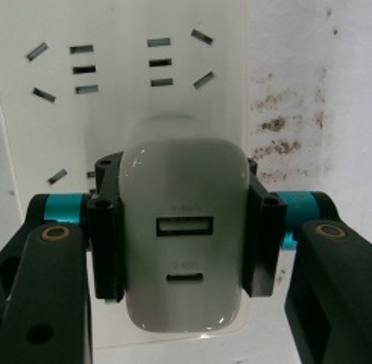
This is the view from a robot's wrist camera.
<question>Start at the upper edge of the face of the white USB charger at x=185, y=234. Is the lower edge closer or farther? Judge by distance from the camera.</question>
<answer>farther</answer>
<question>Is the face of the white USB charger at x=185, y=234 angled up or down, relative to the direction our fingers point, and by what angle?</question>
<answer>5 degrees up</answer>
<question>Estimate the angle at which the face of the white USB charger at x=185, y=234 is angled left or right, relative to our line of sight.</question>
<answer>9 degrees right</answer>
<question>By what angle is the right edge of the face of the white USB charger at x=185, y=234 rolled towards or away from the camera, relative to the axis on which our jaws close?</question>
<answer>0 degrees</answer>
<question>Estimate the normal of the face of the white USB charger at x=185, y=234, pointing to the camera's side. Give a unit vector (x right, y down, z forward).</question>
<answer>x=0.14, y=0.22, z=-0.96</answer>
